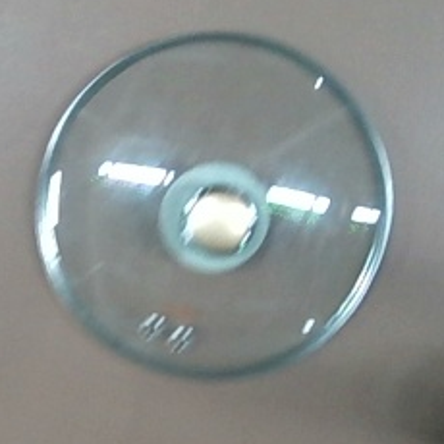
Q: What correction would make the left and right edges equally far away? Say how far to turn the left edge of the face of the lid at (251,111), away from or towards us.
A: turn it 8° away from us
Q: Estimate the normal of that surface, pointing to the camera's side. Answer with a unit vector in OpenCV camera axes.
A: [0.09, 0.10, -0.99]
